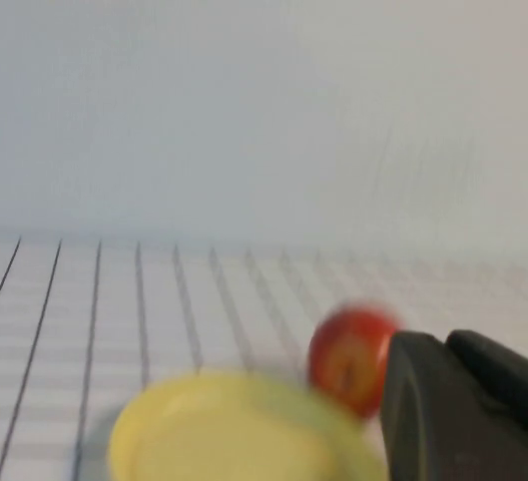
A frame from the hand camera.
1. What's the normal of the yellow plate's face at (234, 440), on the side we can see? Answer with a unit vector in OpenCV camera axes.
(0.17, -0.92, -0.35)
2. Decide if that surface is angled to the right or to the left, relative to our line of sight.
right
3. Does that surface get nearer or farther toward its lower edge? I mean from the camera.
nearer
